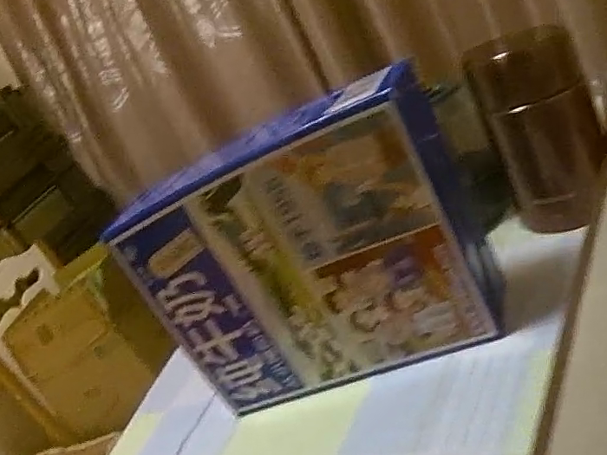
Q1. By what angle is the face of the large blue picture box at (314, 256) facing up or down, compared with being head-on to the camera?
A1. 32° down.

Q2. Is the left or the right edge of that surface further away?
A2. Left.

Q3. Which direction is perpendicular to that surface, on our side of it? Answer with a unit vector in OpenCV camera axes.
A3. x=-0.25, y=0.47, z=-0.84

